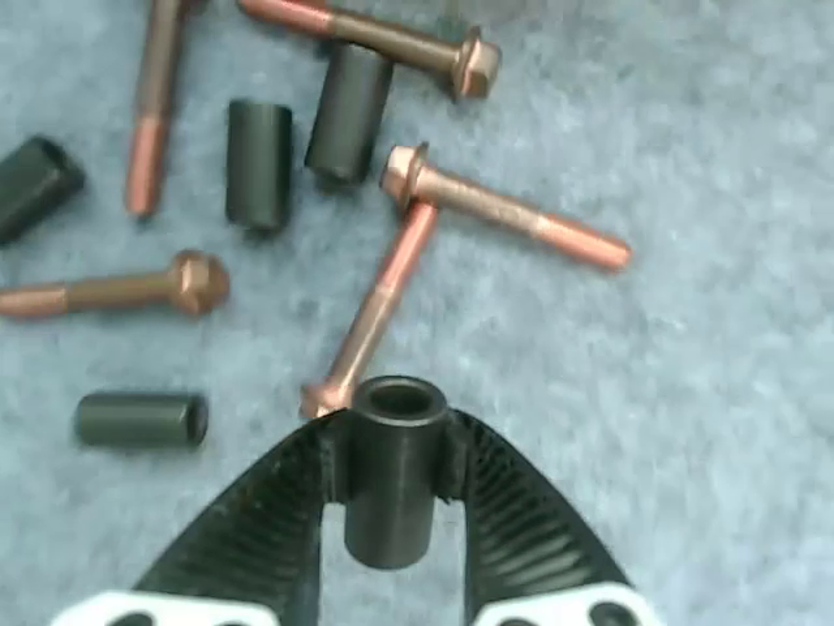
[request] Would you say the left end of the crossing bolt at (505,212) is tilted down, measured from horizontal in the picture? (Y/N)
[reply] N
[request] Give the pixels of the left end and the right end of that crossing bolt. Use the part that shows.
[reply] (385,166) and (629,259)
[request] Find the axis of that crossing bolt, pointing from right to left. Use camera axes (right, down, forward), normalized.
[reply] [-0.94, -0.35, -0.01]
